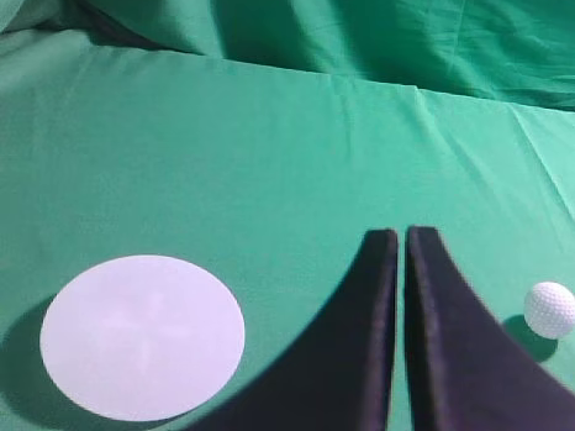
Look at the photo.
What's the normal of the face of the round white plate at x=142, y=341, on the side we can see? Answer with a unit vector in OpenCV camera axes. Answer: [0.24, -0.71, -0.66]
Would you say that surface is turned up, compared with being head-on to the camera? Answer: Yes.
